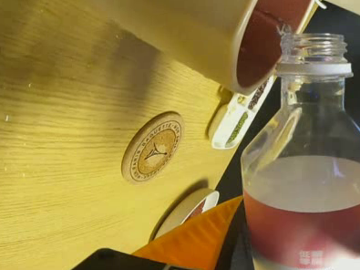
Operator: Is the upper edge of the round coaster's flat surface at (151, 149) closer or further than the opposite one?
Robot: closer
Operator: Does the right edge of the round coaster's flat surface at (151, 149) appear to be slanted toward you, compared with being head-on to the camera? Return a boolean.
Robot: false
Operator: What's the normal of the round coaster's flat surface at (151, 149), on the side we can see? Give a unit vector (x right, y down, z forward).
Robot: x=0.78, y=0.39, z=-0.49
